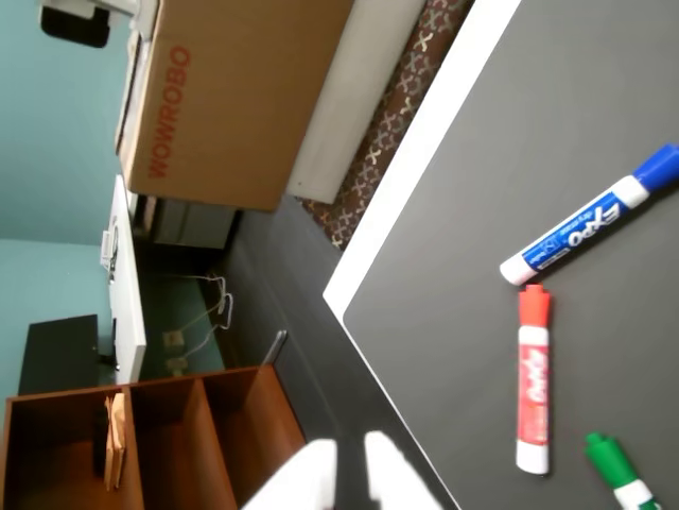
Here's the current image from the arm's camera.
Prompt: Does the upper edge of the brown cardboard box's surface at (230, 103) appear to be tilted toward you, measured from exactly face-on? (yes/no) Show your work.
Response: Normal (right, down, forward): (0.44, 0.61, -0.66)
Result: yes

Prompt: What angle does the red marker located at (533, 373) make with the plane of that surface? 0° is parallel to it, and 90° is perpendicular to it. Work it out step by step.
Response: Ends: upper (533, 284); lower (532, 473)
Axis, lower to upper (right, down, forward): (0.05, -0.99, 0.12)
Other normal: (0.44, 0.61, -0.66)
Result: 41 degrees

